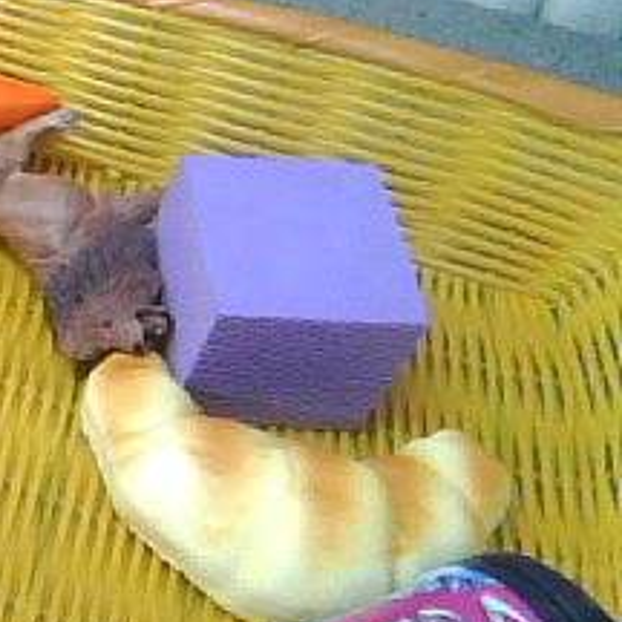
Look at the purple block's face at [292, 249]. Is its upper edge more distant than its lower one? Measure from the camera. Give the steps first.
Normal (right, down, forward): [0.31, -0.59, -0.74]
Result: Yes.
